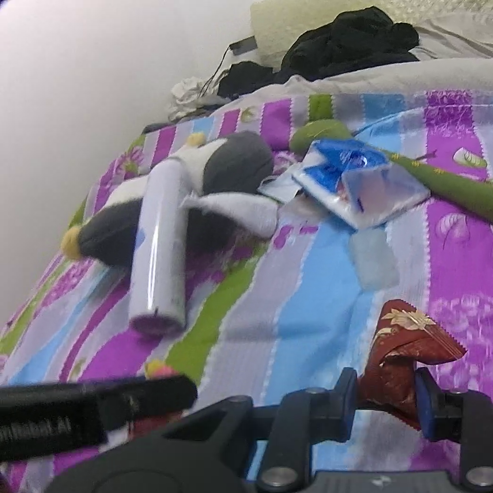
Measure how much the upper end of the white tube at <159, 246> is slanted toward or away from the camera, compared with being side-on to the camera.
37° away from the camera.

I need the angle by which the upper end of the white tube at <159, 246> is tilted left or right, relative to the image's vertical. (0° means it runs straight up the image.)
5° right.

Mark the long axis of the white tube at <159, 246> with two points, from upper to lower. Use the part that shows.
<172, 158> and <156, 335>

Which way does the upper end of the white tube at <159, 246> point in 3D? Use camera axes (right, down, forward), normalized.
(-0.07, -0.82, 0.57)

